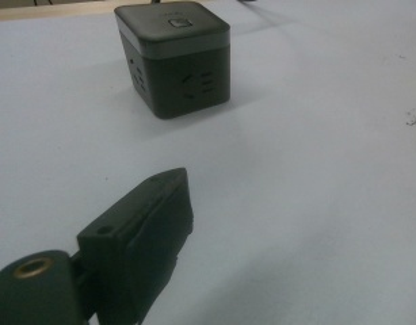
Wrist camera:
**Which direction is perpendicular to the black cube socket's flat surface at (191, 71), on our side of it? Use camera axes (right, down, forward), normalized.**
x=0.45, y=0.62, z=-0.64

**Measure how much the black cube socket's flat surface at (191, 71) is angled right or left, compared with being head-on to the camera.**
right by 26 deg

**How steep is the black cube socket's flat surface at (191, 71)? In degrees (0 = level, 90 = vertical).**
90 deg

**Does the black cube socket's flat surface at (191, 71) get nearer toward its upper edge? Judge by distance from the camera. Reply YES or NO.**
YES

